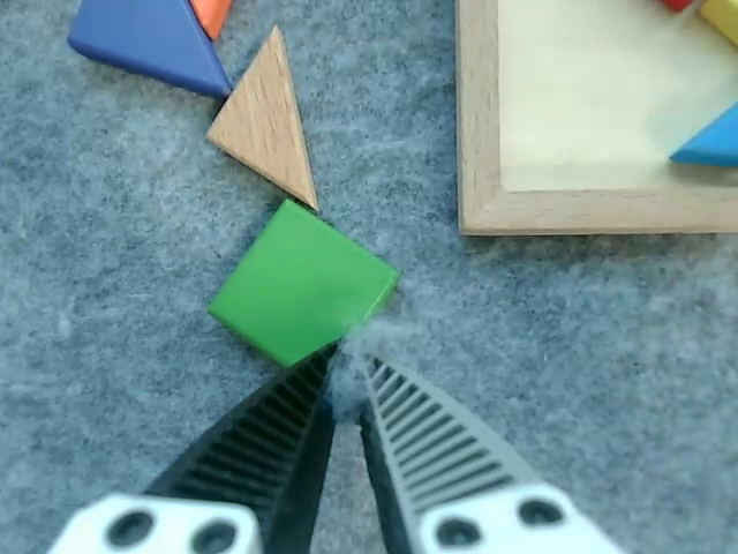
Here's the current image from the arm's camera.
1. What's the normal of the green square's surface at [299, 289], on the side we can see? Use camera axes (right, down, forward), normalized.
(-0.06, -0.10, -0.99)
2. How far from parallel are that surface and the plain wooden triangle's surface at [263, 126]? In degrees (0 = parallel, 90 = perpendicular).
3 degrees
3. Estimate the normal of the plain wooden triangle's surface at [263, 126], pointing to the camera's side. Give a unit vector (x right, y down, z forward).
(-0.05, -0.06, -1.00)
